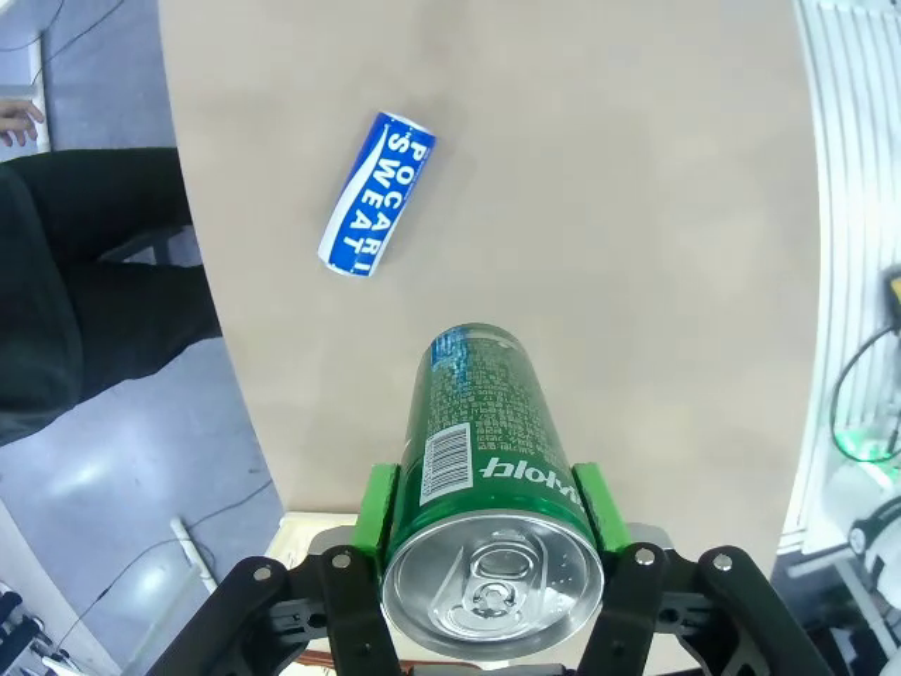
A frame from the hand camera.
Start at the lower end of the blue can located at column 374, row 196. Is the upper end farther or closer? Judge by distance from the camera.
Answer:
Closer.
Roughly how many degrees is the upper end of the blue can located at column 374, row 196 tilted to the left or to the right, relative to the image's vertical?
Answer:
To the right by 24 deg.
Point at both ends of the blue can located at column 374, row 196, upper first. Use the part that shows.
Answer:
column 410, row 121 and column 341, row 273
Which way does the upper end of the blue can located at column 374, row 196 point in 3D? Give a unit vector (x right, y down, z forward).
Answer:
[0.44, -0.83, -0.36]
